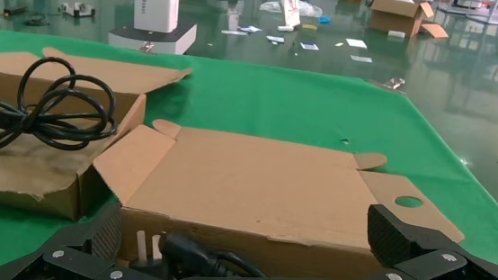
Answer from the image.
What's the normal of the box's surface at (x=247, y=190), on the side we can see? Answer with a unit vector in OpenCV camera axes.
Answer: (0.13, -0.93, -0.34)
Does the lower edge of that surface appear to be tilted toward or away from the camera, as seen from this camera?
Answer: toward
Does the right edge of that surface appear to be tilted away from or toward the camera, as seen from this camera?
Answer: away
